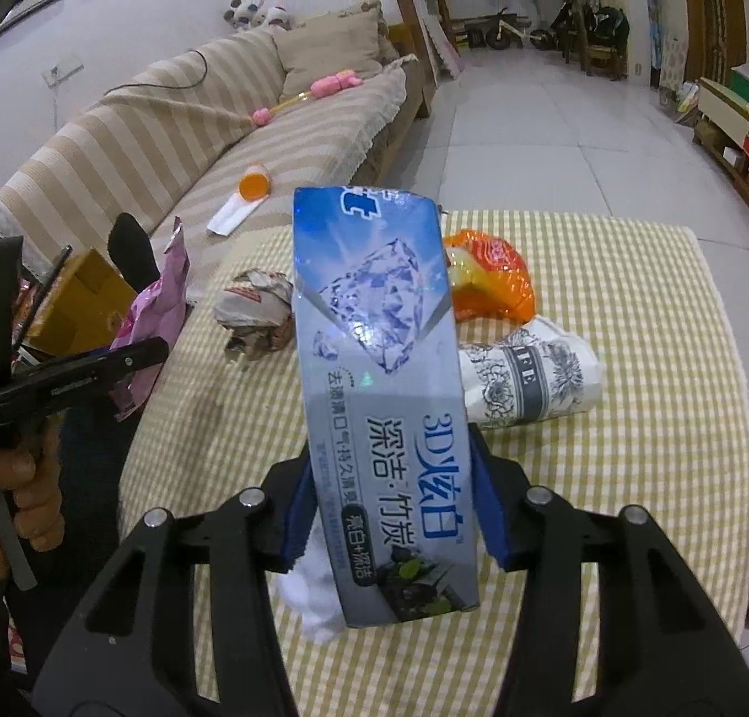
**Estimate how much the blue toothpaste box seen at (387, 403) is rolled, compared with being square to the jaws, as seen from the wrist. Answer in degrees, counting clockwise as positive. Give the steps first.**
Ends: upper (368, 180); lower (411, 624)
Axis, lower to upper (right, down, forward): (-0.09, -0.99, 0.07)
Fingers: (0.06, -0.28, 0.96)
Result: -6

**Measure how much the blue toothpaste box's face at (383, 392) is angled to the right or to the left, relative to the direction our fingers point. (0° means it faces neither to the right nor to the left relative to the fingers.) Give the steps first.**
Normal (right, down, forward): (0.14, -0.08, -0.99)
Fingers: (0.06, -0.28, 0.96)
Result: To the right by 13°.

